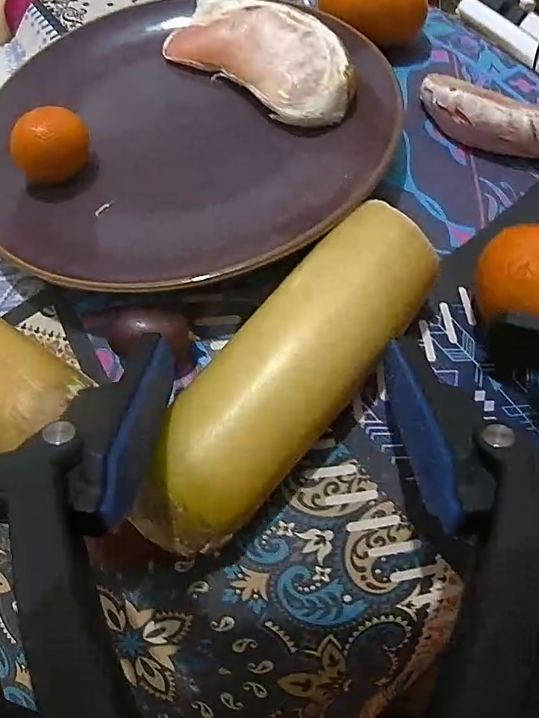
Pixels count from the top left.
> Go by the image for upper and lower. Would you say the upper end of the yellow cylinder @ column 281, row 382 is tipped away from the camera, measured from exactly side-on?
yes
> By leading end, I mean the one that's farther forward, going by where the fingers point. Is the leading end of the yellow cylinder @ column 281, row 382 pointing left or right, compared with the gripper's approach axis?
right
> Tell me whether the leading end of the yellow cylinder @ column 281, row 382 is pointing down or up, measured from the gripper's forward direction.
up
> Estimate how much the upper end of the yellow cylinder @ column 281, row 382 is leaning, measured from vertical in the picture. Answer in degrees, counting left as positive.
-37
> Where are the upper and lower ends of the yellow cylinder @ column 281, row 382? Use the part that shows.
column 401, row 213 and column 151, row 541
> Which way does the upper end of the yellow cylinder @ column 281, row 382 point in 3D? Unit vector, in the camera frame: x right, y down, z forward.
x=0.59, y=-0.77, z=0.25
